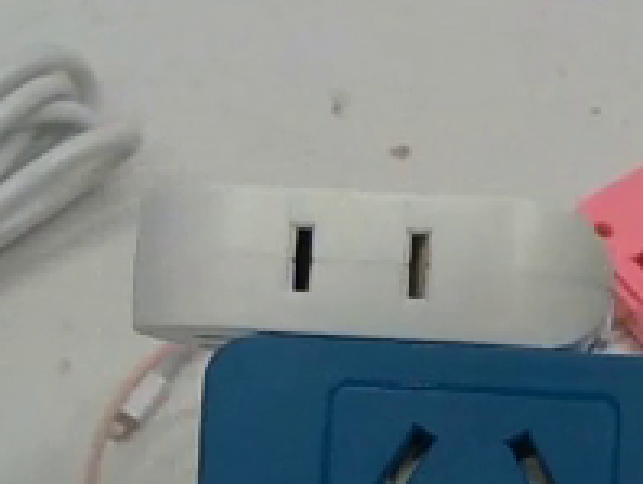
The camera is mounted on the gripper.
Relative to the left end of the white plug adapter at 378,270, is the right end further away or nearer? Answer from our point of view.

Nearer.

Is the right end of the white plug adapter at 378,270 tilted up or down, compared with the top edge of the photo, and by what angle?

3 deg down.

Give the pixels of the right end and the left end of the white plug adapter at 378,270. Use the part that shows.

611,284 and 135,255

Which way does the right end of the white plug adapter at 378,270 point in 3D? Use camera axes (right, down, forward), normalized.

(0.98, 0.05, -0.19)

